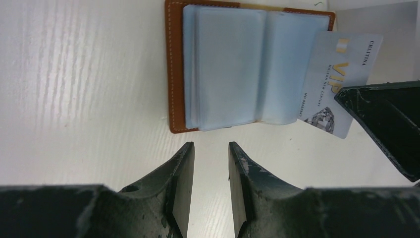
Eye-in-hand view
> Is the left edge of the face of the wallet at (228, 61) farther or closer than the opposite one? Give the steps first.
Normal (right, down, forward): (0.35, 0.29, -0.89)
Result: closer
